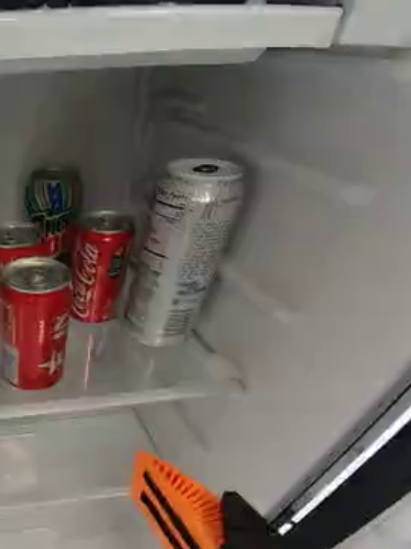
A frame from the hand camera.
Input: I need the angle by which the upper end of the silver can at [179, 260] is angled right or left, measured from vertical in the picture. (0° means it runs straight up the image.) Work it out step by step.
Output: Ends: upper [216, 159]; lower [148, 344]
Result: right by 20 deg
